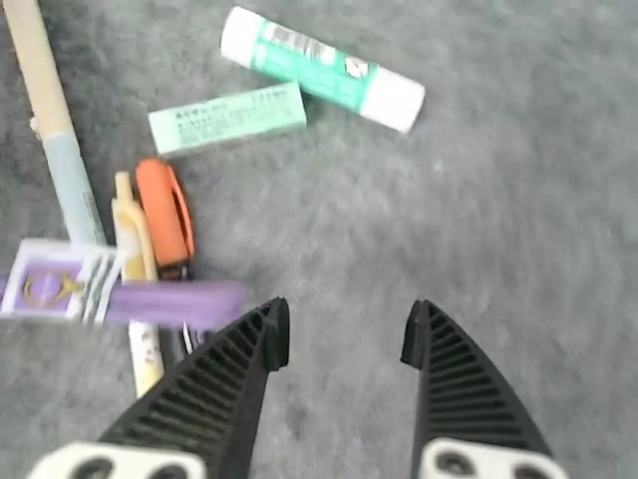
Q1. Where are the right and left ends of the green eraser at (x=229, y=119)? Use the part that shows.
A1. (x=303, y=103) and (x=152, y=135)

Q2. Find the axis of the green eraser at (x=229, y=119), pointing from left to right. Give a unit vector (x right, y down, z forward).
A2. x=0.97, y=-0.24, z=0.07

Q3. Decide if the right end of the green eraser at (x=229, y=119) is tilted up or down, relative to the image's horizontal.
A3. up

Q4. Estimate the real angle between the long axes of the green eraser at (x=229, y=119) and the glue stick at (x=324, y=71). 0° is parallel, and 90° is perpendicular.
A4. 37 degrees

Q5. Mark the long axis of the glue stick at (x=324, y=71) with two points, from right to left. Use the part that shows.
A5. (x=417, y=113) and (x=224, y=27)

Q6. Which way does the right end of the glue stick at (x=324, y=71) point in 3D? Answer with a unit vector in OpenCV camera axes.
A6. x=0.92, y=0.39, z=0.02

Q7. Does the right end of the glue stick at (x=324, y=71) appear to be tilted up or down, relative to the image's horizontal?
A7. down

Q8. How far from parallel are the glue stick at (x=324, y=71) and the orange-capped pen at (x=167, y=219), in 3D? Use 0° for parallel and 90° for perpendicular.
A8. 54 degrees

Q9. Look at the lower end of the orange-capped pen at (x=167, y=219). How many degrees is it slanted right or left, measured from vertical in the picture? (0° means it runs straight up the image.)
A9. right by 13 degrees

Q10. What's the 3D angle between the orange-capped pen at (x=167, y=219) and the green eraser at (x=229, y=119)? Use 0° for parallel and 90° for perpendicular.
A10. 89 degrees

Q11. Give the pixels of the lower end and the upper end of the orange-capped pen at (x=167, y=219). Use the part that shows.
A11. (x=181, y=279) and (x=153, y=157)

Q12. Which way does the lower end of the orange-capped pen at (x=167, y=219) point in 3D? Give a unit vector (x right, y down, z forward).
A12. x=0.23, y=0.97, z=-0.03

